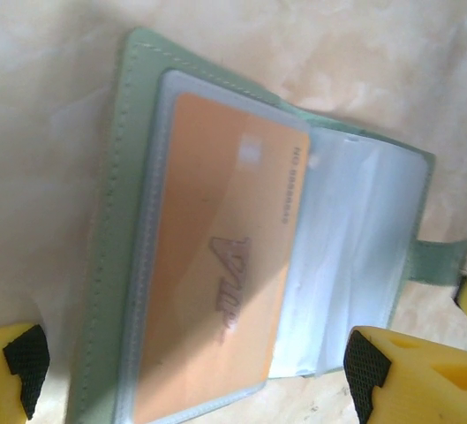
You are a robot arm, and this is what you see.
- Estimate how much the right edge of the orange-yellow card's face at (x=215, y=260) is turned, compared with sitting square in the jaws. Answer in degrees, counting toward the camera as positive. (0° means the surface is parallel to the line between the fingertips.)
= -35
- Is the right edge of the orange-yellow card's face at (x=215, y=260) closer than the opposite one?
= no
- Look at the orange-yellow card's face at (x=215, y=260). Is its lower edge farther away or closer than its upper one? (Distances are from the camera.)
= farther away
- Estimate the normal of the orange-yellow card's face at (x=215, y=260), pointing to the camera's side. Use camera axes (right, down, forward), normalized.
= [0.66, 0.16, -0.74]
